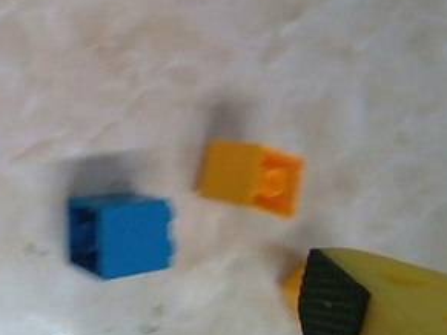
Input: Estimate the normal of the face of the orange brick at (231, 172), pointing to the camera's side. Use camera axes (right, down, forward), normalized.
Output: [-0.71, -0.18, -0.68]
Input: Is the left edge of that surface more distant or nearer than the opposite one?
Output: More distant
